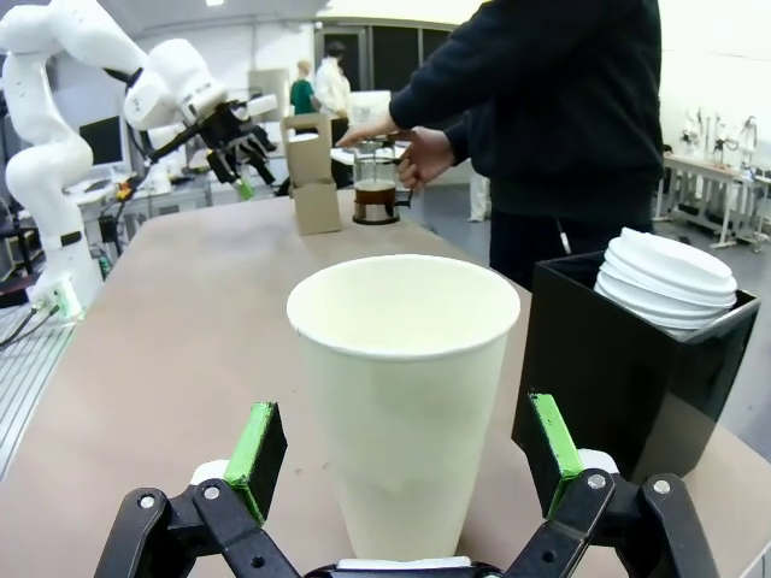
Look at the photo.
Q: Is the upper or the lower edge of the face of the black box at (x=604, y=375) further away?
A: lower
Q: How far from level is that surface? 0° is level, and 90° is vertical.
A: 89°
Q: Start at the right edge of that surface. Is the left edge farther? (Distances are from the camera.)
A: yes
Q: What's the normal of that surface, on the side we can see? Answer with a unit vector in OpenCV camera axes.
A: [-0.92, 0.18, -0.36]
